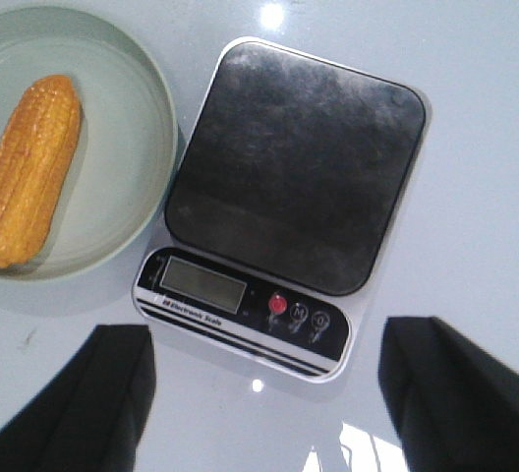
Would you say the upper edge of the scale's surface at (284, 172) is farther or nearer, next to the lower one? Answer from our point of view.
Farther.
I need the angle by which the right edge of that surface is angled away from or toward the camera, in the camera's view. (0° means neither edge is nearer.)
Toward the camera by 1°.
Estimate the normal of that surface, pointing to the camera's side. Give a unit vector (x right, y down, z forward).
(-0.07, -0.08, -0.99)
